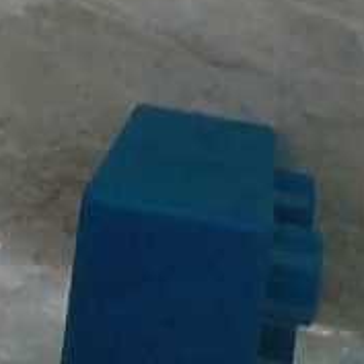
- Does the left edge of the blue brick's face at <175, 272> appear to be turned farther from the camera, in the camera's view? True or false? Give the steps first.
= Normal (right, down, forward): x=-0.12, y=0.35, z=-0.93
Result: True
